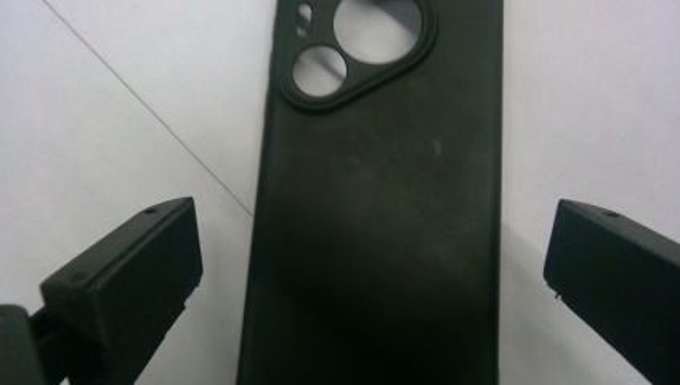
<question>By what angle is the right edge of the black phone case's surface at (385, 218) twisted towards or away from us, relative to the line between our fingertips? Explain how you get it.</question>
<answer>Normal (right, down, forward): (-0.04, -0.10, -0.99)
Line between the fingertips: (1.00, 0.01, 0.01)
Result: 3° towards</answer>
